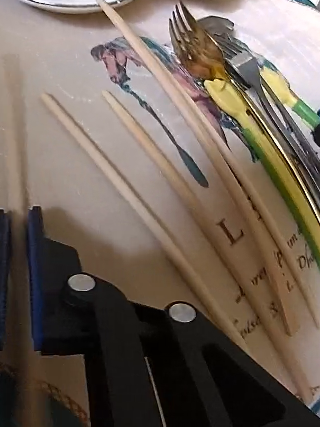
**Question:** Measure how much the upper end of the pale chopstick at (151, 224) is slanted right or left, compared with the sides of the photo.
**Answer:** left by 38°

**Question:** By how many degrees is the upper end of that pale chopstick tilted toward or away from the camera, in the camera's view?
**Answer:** away by 2°

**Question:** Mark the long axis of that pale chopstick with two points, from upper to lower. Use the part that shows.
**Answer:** (44, 93) and (248, 357)

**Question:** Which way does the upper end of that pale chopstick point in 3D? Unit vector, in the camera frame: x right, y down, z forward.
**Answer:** (-0.63, -0.77, 0.04)

